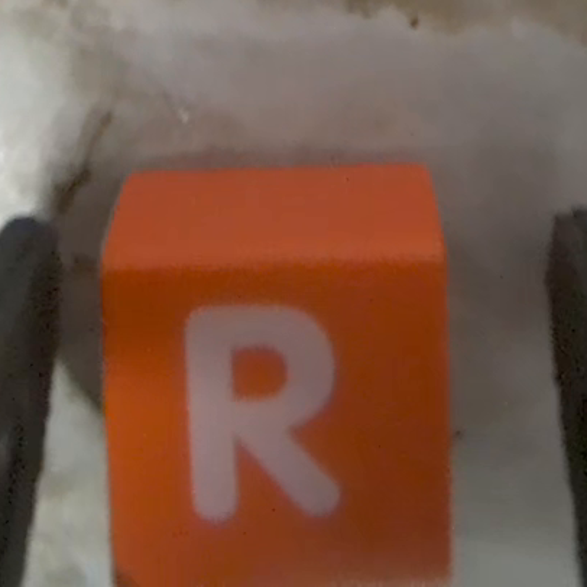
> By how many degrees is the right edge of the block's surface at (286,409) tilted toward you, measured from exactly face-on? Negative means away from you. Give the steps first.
Normal (right, down, forward): x=-0.01, y=0.53, z=-0.85
Result: 1
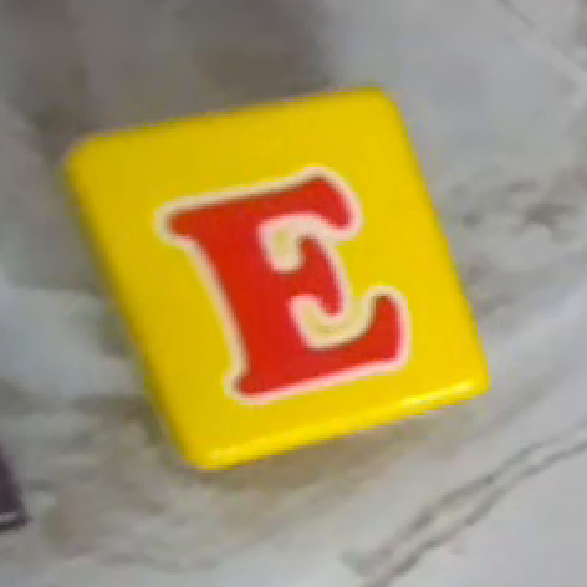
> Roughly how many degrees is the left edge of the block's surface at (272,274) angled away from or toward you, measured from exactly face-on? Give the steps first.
Normal (right, down, forward): x=0.15, y=-0.02, z=-0.99
Result: toward by 8 degrees
